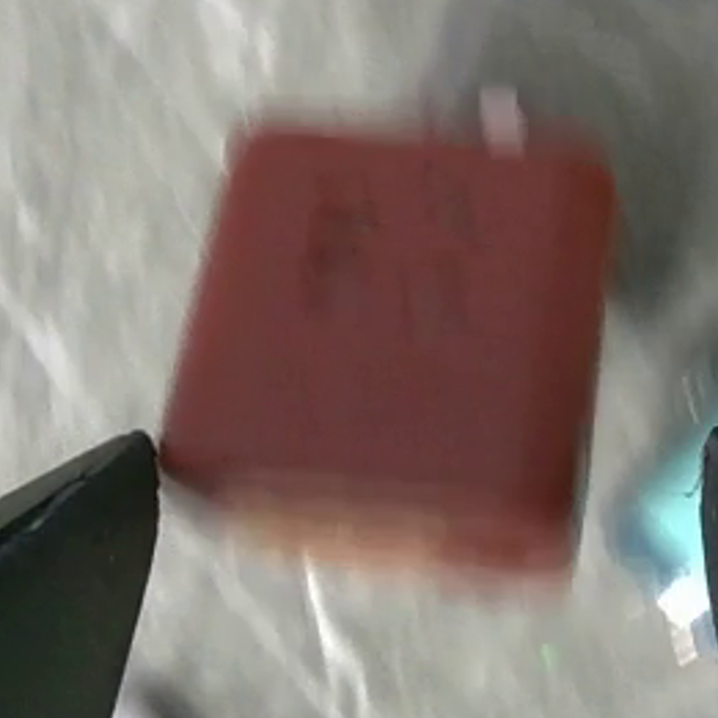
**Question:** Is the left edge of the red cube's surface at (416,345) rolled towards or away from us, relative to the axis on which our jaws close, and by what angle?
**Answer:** away by 1°

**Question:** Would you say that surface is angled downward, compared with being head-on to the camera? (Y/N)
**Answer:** N

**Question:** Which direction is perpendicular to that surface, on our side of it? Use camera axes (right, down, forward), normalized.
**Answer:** x=-0.12, y=-0.35, z=-0.93

